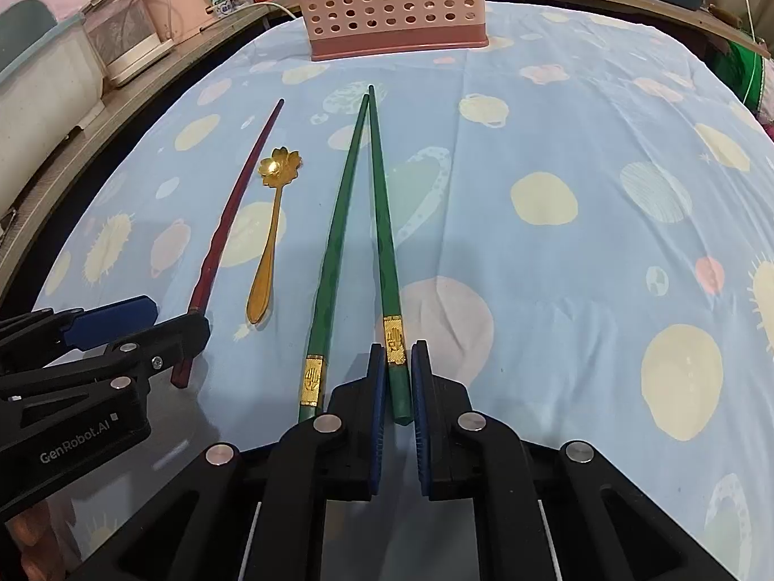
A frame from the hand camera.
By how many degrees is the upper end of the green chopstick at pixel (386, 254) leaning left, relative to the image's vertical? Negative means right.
6

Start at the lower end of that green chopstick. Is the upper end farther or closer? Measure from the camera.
farther

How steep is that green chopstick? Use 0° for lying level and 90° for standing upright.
1°

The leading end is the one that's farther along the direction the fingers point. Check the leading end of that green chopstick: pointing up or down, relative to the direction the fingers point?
up

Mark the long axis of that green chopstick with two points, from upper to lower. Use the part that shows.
(370, 85) and (404, 424)

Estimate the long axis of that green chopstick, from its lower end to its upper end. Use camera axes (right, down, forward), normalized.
x=-0.08, y=-0.84, z=0.54

